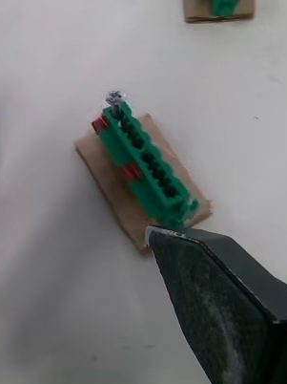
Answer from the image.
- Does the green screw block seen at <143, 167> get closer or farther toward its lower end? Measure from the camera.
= Closer.
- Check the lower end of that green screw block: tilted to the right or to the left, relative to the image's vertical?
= Right.
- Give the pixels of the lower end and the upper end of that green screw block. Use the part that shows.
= <183, 226> and <104, 109>
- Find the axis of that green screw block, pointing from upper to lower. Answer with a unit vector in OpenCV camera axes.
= (0.51, 0.82, -0.26)
